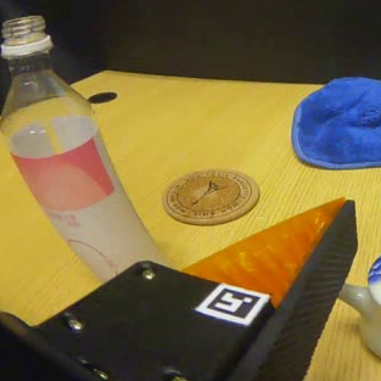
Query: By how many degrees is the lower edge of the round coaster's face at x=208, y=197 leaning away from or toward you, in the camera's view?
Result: Toward me by 54°.
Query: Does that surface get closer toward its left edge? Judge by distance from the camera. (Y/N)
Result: N
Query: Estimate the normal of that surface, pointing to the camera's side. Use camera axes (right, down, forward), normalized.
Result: x=-0.28, y=-0.79, z=-0.55
